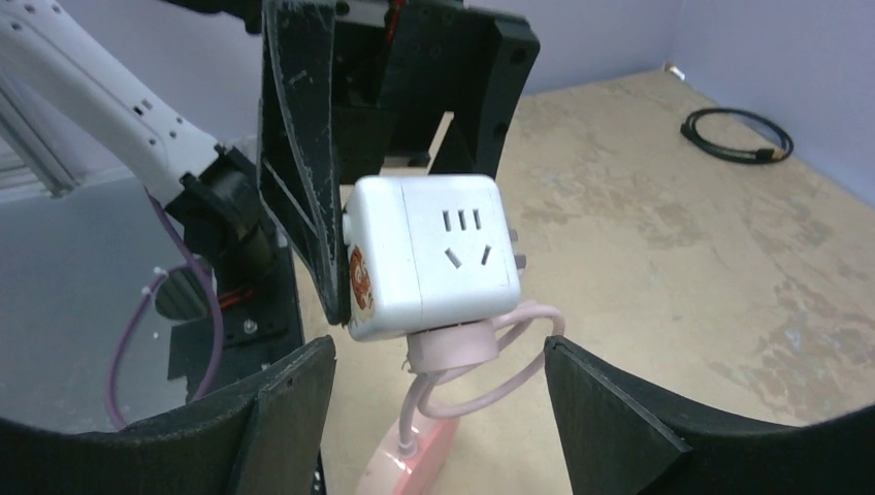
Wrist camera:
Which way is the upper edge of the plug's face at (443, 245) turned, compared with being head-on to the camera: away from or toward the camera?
away
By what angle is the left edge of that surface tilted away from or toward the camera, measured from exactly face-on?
toward by 23 degrees
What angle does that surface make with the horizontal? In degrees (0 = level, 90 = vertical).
33 degrees
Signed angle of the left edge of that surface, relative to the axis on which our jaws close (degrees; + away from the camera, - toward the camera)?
-22
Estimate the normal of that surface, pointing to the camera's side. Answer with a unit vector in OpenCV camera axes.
x=0.36, y=-0.33, z=-0.87
